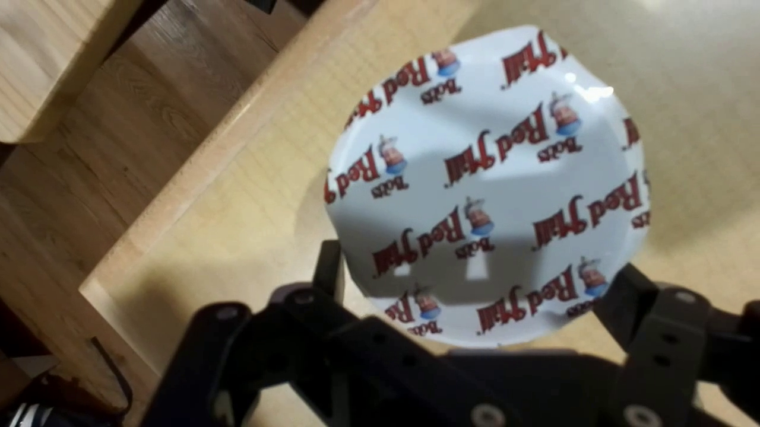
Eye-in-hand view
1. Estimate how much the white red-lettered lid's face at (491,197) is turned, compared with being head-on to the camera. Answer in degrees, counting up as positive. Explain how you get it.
Normal (right, down, forward): x=-0.24, y=0.30, z=-0.92
Result: -15
